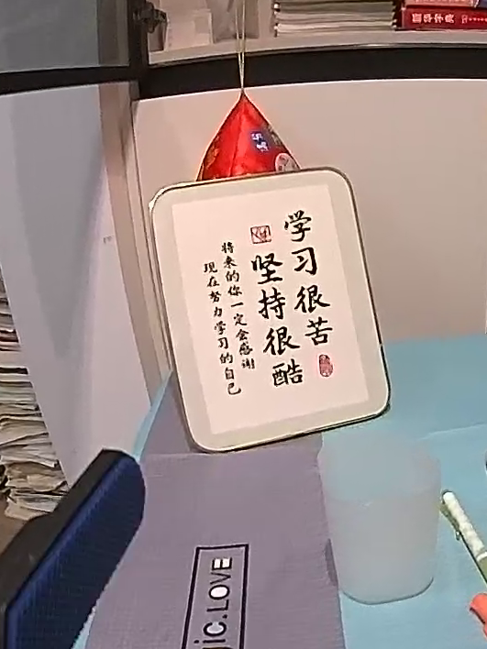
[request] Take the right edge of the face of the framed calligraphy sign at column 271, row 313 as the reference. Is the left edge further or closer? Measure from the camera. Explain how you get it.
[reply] Normal (right, down, forward): (0.09, -0.05, -0.99)
Result: closer
